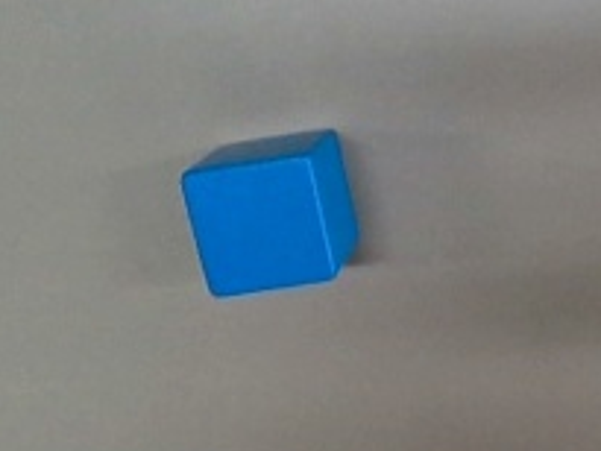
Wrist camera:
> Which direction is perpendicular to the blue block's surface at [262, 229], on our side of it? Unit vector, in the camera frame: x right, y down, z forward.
x=-0.23, y=0.27, z=-0.94
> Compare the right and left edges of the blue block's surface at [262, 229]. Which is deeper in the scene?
the left edge
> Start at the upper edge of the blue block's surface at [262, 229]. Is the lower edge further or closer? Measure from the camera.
further
